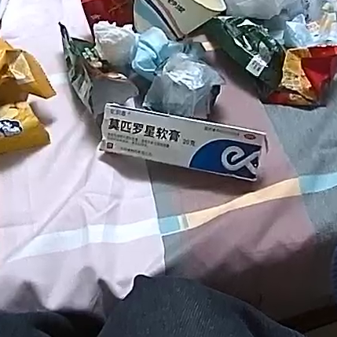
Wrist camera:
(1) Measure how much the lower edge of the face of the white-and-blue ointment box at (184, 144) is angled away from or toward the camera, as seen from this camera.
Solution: away from the camera by 15°
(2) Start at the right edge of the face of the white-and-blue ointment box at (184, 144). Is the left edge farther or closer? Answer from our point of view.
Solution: farther
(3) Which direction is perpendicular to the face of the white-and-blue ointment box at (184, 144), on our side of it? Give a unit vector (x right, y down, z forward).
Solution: x=-0.19, y=0.30, z=-0.94
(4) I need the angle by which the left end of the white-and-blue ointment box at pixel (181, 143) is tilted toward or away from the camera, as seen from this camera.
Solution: away from the camera by 6°
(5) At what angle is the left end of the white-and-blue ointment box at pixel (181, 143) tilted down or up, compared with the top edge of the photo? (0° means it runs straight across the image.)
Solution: up by 13°
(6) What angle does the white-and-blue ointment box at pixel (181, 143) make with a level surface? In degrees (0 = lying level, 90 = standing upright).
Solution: 3°
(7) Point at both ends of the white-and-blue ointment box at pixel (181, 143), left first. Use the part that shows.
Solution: (99, 124) and (263, 162)
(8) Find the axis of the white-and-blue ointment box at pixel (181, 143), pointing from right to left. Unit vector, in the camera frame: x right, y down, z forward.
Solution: x=-0.96, y=-0.23, z=0.12
